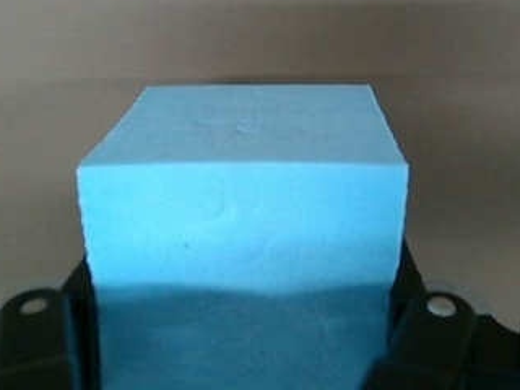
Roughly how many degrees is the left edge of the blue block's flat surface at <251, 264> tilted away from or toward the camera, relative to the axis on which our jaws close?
2° toward
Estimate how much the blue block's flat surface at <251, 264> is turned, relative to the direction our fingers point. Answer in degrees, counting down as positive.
7
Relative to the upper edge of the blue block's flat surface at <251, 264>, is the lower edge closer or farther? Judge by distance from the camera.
Farther
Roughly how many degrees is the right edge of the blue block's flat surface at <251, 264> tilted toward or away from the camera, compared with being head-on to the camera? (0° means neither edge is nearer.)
2° toward
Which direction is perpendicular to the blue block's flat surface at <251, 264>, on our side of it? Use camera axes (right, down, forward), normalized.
[-0.02, 0.48, -0.88]
